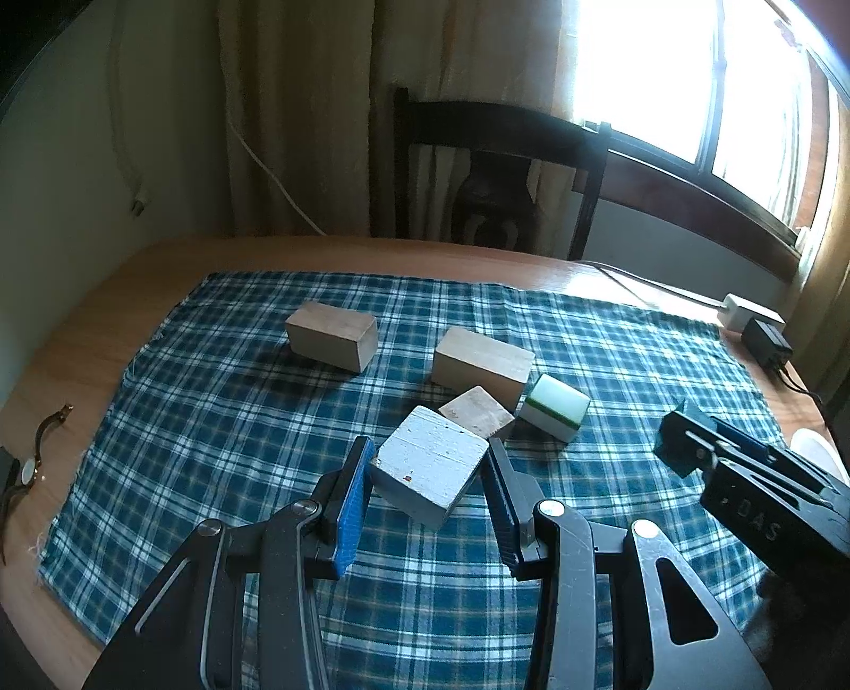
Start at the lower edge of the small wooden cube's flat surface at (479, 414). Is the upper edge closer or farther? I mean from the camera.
farther
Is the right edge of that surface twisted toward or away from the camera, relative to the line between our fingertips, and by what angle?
0 deg
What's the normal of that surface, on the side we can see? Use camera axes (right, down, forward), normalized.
[0.02, -0.75, -0.66]
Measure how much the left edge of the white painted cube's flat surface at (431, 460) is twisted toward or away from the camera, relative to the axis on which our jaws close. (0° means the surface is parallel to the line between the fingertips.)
2 deg toward the camera
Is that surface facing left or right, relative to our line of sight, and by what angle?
4 deg right
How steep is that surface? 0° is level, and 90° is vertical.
4 deg
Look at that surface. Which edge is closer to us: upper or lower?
the lower edge
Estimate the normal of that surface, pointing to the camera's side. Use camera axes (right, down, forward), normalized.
[0.05, -0.71, -0.70]
